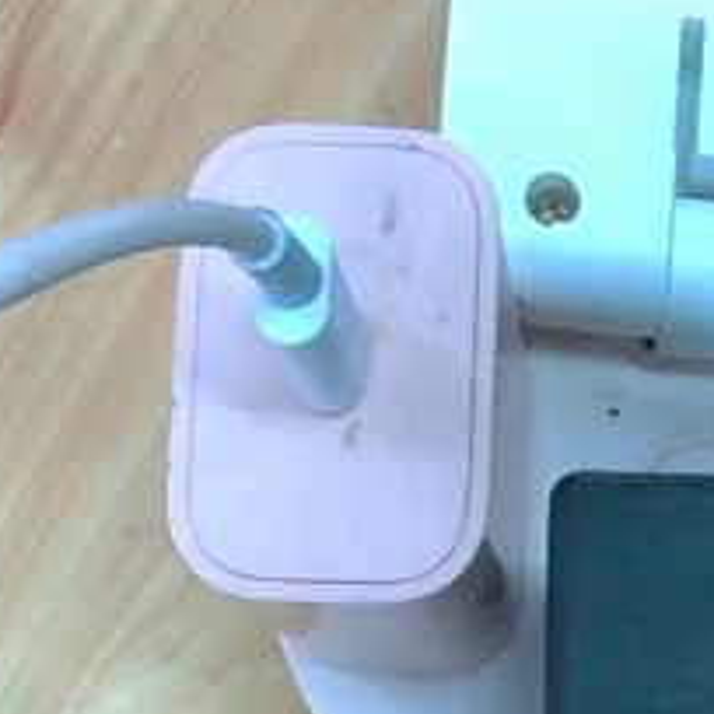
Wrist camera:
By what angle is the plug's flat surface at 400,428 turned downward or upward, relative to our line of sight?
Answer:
Upward by 16 degrees.
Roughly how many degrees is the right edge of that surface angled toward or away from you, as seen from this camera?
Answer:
Toward me by 4 degrees.
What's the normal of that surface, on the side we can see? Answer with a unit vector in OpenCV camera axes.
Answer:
x=-0.10, y=-0.31, z=-0.94
